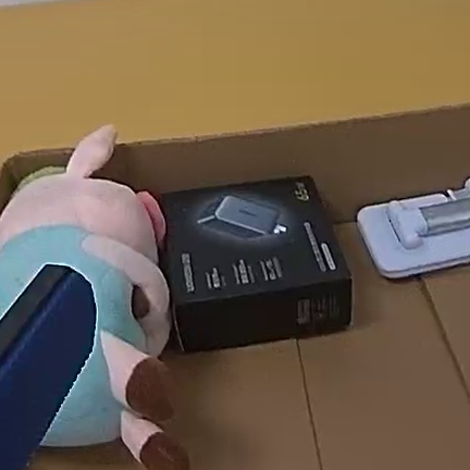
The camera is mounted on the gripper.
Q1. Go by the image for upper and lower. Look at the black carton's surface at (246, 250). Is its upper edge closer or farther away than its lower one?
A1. farther away

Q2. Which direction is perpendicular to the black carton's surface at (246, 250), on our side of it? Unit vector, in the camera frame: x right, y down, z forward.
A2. [-0.07, -0.74, -0.66]

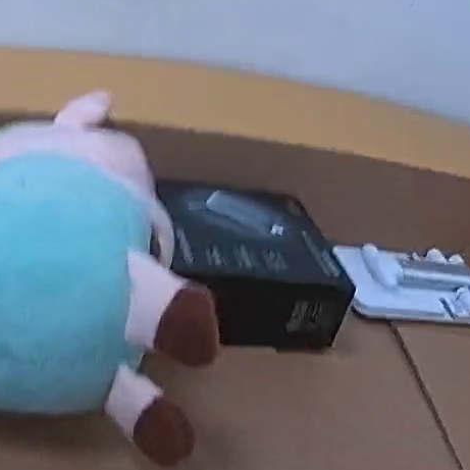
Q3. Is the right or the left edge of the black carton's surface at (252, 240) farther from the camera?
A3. the right edge

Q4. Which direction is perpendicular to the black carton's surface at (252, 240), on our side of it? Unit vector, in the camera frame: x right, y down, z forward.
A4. [0.24, -0.85, -0.47]

